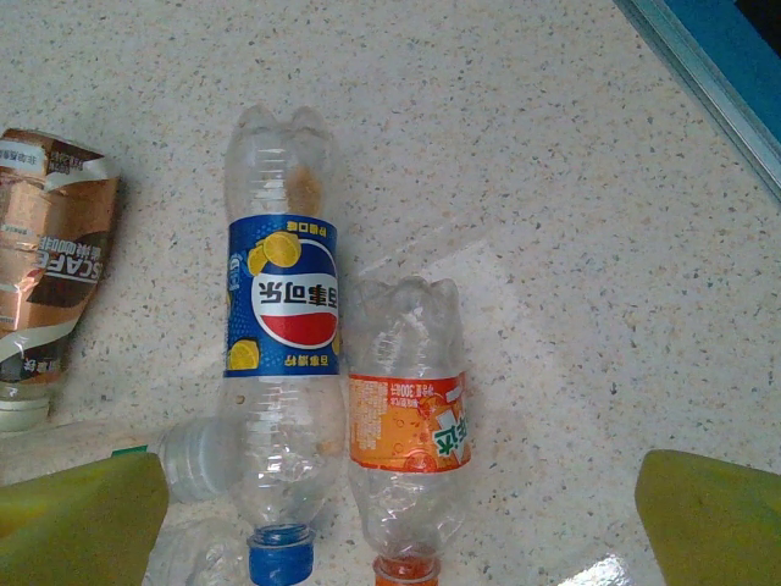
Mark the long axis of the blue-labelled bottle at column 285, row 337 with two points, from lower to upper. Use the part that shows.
column 290, row 584 and column 281, row 106

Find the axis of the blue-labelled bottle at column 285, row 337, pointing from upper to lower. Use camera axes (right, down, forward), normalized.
x=0.04, y=0.99, z=-0.13

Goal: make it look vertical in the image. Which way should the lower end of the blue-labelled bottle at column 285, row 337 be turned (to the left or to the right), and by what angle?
turn it 1 degree to the left

